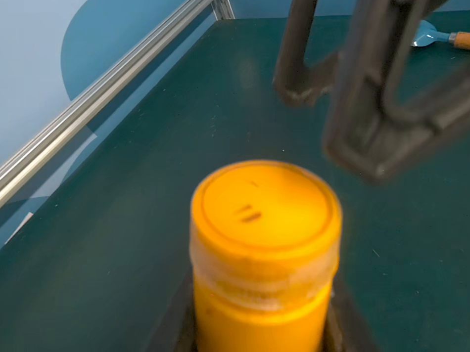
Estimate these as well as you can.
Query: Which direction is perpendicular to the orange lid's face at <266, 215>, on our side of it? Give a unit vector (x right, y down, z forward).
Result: x=-0.02, y=-0.75, z=-0.66
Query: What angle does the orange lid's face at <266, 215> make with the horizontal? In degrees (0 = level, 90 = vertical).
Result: 19°
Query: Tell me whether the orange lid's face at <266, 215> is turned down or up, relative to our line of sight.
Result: up
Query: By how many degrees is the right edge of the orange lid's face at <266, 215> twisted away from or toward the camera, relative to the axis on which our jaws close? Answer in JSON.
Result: {"direction": "away", "degrees": 1}
